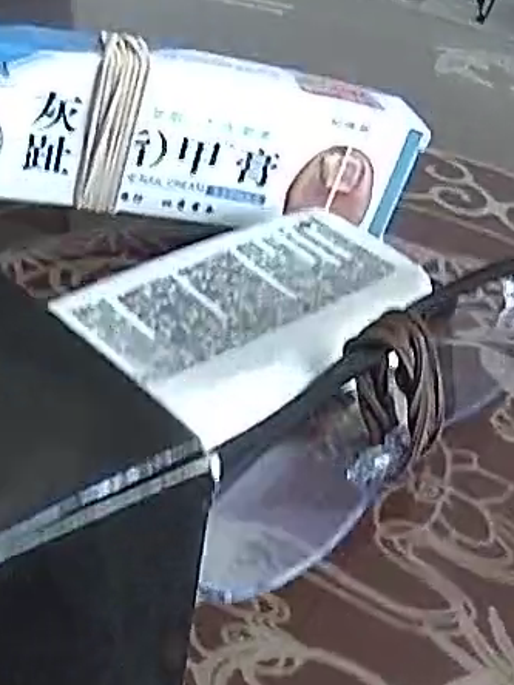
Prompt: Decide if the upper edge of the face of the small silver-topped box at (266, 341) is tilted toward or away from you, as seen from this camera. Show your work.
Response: Normal (right, down, forward): x=0.12, y=-0.78, z=-0.61
Result: away from me

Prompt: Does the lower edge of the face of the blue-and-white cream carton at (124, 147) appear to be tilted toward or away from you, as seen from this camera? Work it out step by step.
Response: Normal (right, down, forward): x=0.18, y=0.59, z=-0.79
Result: away from me

